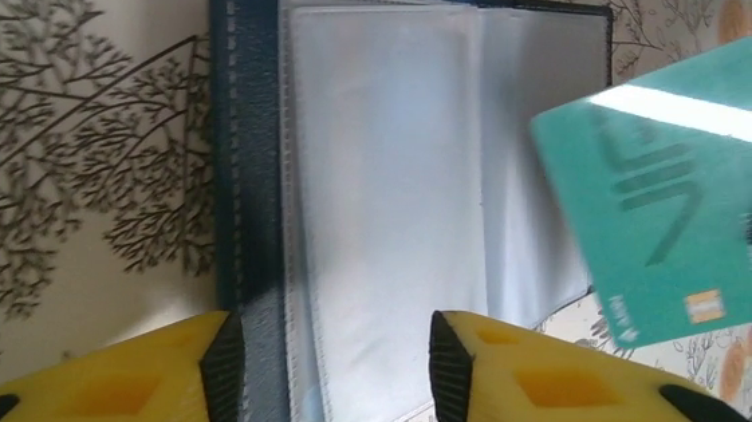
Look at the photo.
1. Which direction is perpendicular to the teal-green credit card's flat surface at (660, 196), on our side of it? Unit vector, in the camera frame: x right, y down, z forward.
(-0.20, 0.48, -0.85)
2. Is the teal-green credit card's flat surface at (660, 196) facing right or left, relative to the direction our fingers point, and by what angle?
16° left
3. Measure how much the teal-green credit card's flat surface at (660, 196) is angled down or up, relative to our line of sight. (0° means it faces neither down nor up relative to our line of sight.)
28° down
